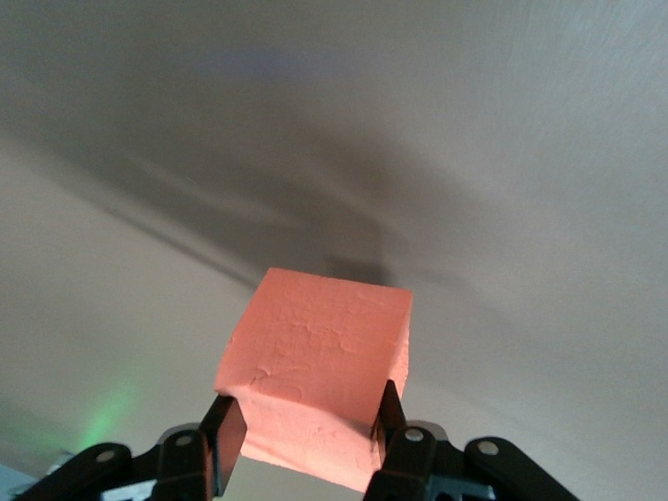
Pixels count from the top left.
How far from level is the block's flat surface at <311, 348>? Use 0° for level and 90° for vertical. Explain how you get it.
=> Normal (right, down, forward): [-0.03, -0.76, -0.65]
Up: [-0.23, 0.60, -0.77]
Result: 87 deg
